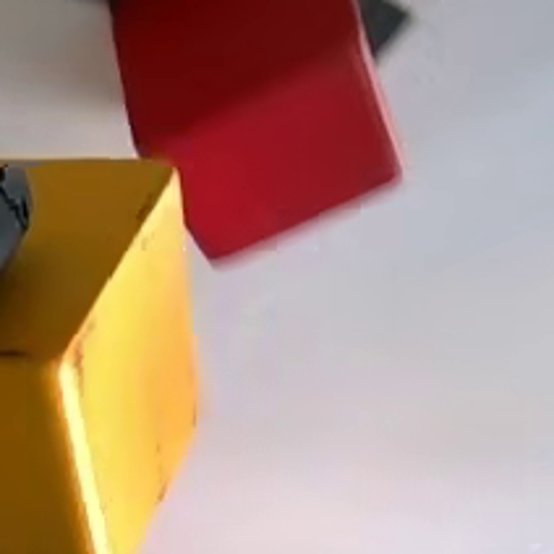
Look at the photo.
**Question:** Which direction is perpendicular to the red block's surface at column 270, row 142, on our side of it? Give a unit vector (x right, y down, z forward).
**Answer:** (0.23, 0.78, -0.58)

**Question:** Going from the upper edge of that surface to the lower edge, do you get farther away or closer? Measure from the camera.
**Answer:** farther away

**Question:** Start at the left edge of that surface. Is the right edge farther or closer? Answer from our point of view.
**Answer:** farther

